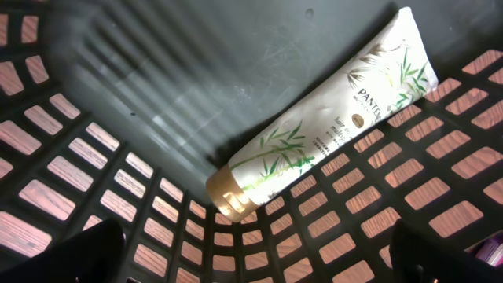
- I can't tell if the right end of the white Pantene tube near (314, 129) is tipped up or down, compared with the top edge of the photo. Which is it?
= Up
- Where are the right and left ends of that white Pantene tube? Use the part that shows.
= (436, 38) and (214, 203)
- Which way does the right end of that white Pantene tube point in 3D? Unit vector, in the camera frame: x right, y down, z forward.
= [0.79, -0.60, -0.10]
